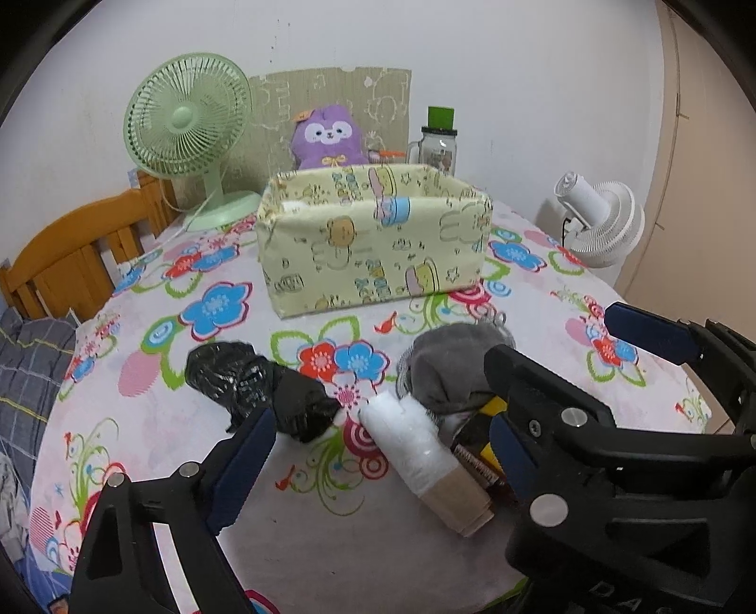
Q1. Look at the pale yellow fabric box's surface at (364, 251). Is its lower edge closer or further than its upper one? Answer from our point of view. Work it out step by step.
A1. Normal (right, down, forward): x=0.27, y=0.63, z=-0.72
Result: further

